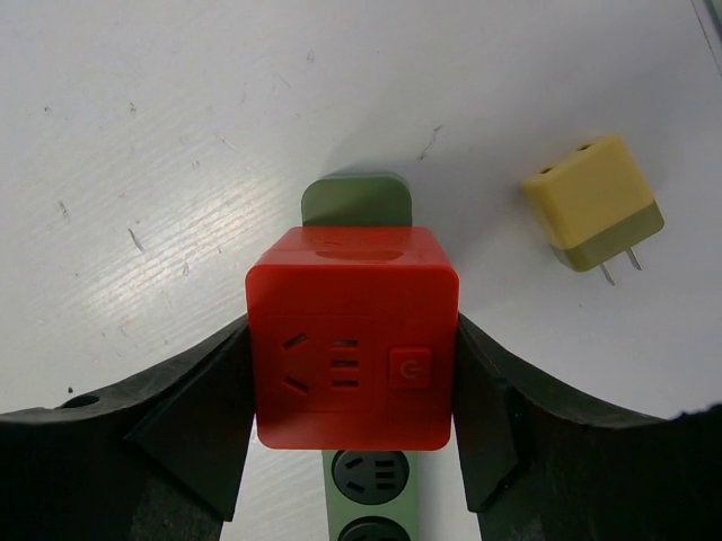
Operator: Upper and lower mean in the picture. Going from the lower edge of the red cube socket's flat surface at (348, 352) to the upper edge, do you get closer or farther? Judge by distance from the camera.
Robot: Closer
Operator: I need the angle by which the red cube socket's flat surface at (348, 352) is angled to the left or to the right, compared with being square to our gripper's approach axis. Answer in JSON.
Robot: {"direction": "none", "degrees": 0}
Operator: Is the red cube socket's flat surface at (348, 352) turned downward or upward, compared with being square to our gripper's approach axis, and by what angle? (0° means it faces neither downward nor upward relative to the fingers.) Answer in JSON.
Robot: {"direction": "up", "degrees": 35}
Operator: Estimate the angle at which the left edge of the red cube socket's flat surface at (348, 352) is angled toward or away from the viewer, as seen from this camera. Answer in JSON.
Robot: {"direction": "away", "degrees": 4}
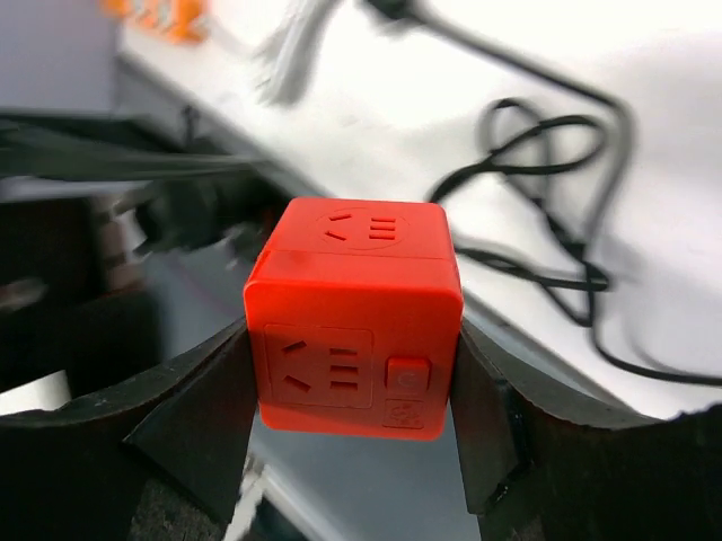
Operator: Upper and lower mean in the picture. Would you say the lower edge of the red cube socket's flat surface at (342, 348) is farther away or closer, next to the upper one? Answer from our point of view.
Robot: Farther away
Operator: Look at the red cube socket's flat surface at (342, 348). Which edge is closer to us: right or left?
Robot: The right edge
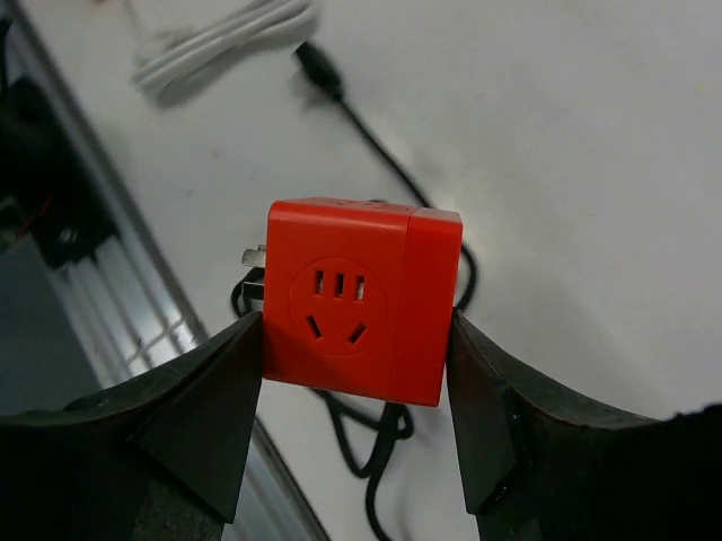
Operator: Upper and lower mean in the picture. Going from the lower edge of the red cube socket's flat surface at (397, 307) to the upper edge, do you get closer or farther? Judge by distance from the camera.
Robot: Closer
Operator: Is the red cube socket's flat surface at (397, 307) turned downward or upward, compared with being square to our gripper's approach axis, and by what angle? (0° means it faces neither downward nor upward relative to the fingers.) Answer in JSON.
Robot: {"direction": "up", "degrees": 41}
